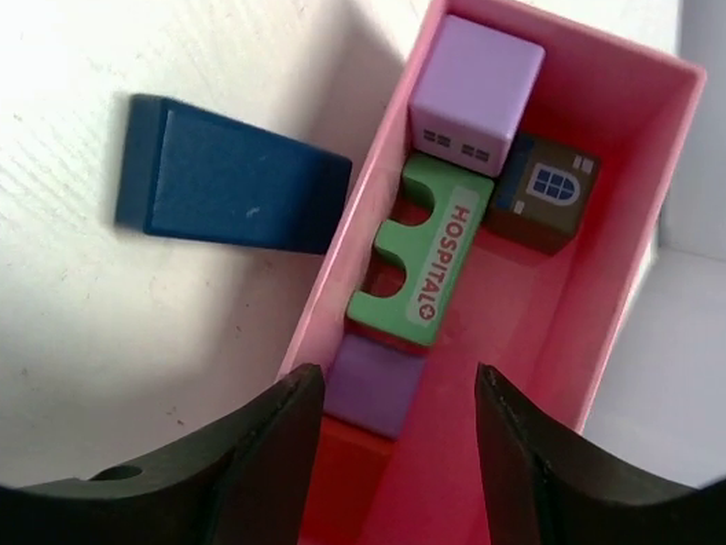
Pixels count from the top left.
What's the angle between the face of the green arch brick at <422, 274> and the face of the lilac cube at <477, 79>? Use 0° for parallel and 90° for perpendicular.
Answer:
3°
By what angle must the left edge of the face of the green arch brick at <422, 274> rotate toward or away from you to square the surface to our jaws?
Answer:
Turn it away from me by 3°
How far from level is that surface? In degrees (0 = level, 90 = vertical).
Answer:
57°
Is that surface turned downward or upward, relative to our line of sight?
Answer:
Up
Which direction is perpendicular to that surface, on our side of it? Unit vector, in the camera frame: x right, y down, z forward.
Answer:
x=-0.04, y=-0.20, z=-0.98
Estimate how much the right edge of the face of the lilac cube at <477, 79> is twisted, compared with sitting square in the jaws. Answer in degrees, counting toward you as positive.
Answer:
0
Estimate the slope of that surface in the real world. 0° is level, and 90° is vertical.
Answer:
59°
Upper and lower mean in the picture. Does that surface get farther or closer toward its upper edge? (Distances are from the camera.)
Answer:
Farther
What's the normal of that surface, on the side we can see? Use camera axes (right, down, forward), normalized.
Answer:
x=-0.10, y=-0.18, z=-0.98
